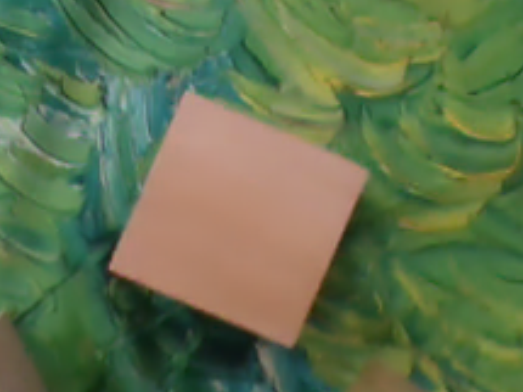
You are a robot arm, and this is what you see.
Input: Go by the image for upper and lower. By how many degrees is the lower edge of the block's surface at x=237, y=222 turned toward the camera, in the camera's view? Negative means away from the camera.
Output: -6
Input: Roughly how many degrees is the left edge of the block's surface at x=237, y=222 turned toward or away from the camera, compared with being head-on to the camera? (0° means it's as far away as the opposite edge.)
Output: toward by 2°
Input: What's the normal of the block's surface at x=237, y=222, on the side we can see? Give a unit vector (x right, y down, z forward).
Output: x=0.06, y=0.09, z=-0.99
